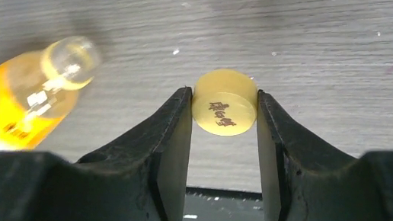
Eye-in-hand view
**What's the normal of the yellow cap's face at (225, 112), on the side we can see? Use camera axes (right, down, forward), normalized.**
x=-0.17, y=0.70, z=-0.70

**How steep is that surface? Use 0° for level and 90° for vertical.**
9 deg

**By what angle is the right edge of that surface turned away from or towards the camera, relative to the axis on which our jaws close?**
Towards the camera by 5 deg

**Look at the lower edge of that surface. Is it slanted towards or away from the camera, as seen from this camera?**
Away from the camera

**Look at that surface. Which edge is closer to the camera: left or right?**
The right edge

